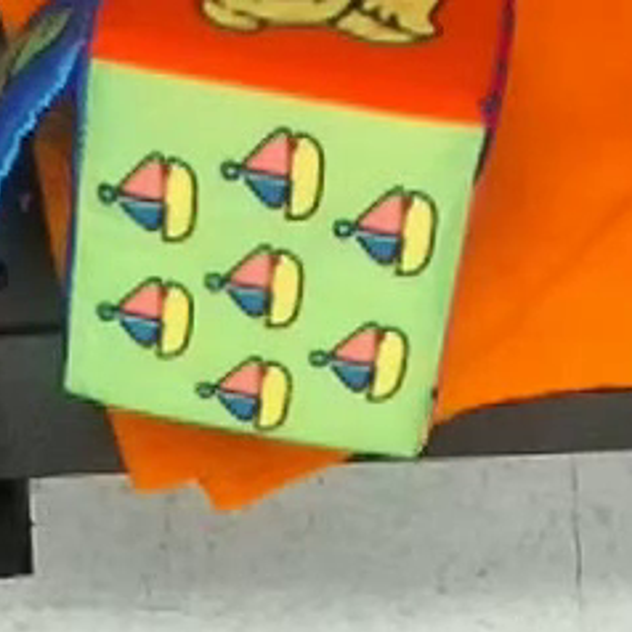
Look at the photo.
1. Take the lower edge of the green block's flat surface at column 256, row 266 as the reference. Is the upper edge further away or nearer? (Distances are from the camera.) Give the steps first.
Normal (right, down, forward): (-0.13, 0.29, -0.95)
Result: Nearer
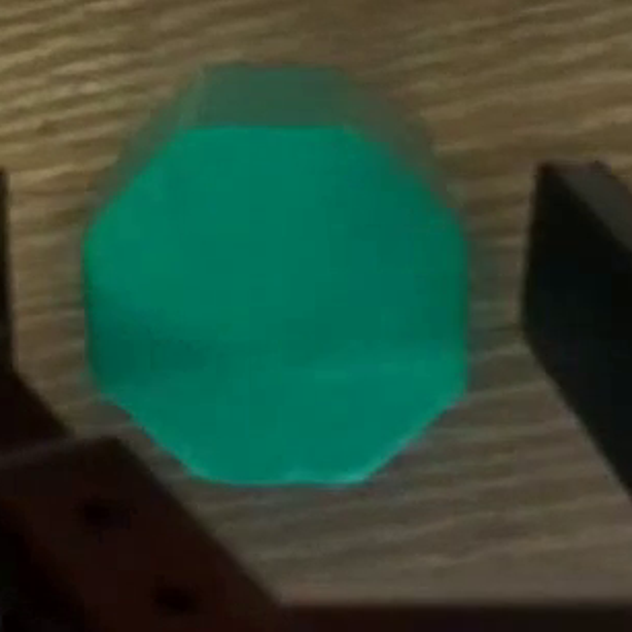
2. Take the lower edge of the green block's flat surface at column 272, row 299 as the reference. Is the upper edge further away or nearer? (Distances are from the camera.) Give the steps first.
Normal (right, down, forward): (0.01, 0.37, -0.93)
Result: Nearer
